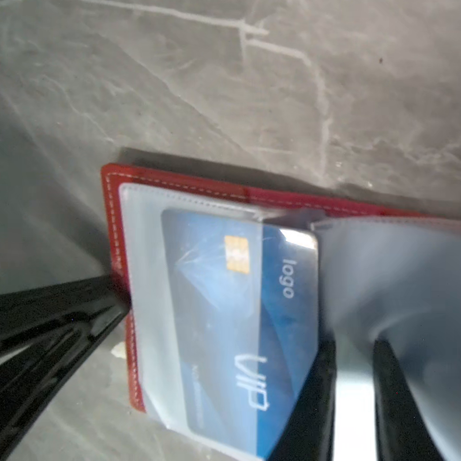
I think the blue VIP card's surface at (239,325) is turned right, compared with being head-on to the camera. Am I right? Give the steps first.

Normal (right, down, forward): [-0.59, 0.31, -0.75]
Result: No

